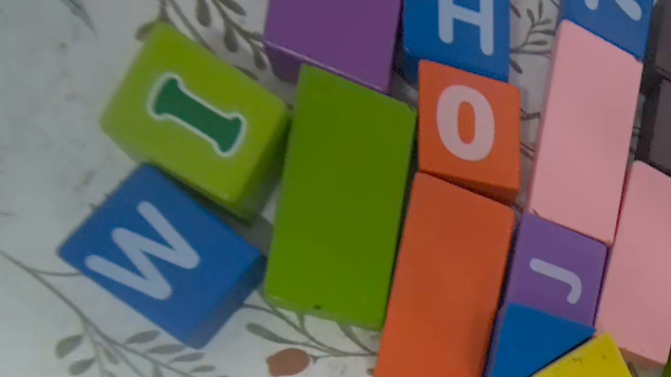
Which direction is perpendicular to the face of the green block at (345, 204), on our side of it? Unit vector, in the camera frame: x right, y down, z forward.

x=-0.05, y=-0.31, z=-0.95

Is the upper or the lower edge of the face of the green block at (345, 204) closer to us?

Lower.

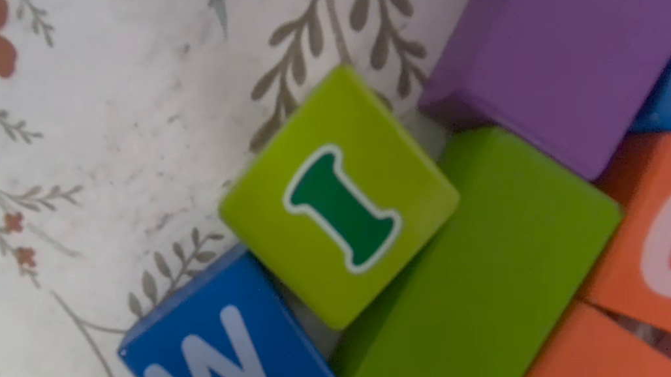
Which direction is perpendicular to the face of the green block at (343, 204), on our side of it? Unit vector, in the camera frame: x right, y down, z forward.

x=0.24, y=0.00, z=-0.97

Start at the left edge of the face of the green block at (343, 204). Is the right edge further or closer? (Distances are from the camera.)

Further.

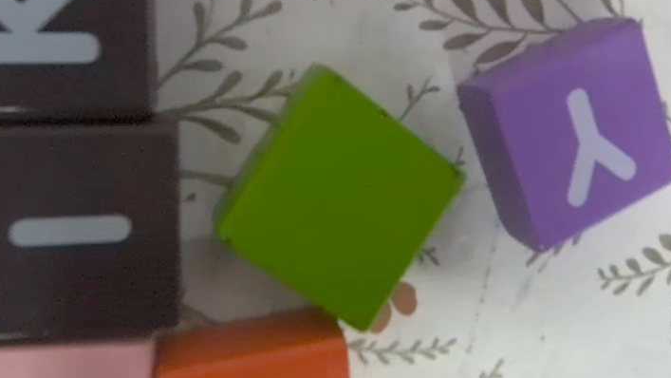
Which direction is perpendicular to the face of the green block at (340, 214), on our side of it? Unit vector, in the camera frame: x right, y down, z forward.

x=0.19, y=0.25, z=-0.95

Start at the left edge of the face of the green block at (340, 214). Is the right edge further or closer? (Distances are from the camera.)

Further.

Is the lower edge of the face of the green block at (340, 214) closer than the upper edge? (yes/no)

No.

